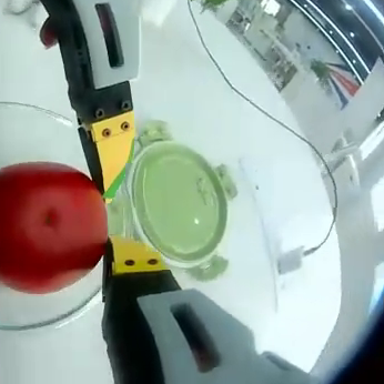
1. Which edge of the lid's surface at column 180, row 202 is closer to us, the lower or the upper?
lower
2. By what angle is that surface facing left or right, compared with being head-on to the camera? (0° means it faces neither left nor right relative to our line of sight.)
right by 41°
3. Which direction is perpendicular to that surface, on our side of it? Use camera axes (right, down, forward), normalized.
(0.65, -0.35, -0.67)
